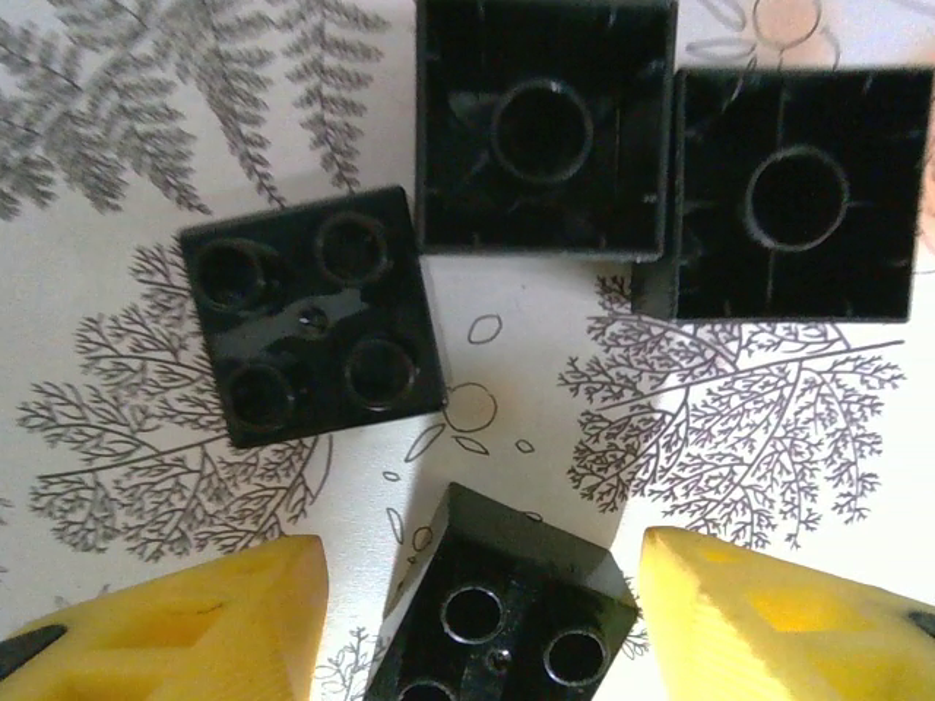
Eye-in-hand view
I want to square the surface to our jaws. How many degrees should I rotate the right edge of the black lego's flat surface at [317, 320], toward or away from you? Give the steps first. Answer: Normal (right, down, forward): [0.04, 0.14, -0.99]
Line between the fingertips: [1.00, -0.02, -0.02]
Result: Turn it toward me by 3°.
